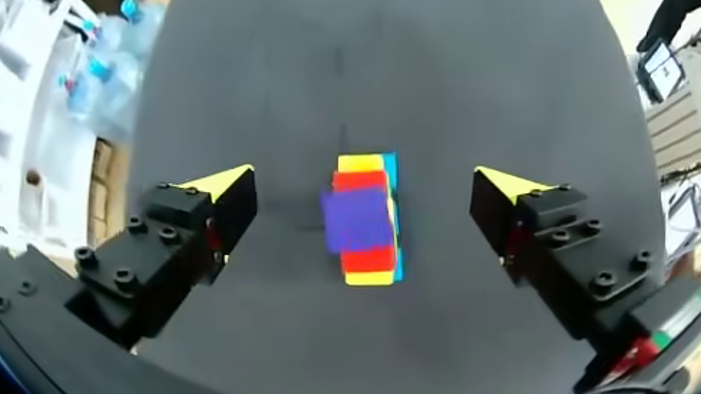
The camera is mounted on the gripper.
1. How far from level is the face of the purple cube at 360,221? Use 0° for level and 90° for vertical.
1 degree.
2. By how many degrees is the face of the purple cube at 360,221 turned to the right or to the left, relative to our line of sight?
To the left by 7 degrees.
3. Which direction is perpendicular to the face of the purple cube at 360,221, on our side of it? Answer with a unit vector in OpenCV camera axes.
(-0.16, -0.03, -0.99)
